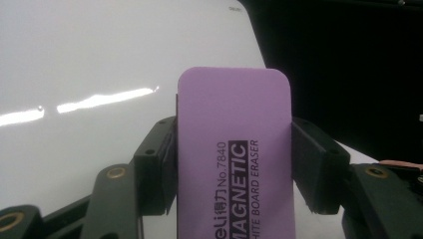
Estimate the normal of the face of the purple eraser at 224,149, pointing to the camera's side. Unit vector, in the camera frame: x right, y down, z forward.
x=0.04, y=-0.21, z=-0.98
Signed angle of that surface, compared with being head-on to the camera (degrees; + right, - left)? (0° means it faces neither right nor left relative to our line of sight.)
6
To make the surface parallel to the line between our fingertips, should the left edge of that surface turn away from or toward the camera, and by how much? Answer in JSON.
{"turn": "away", "degrees": 3}
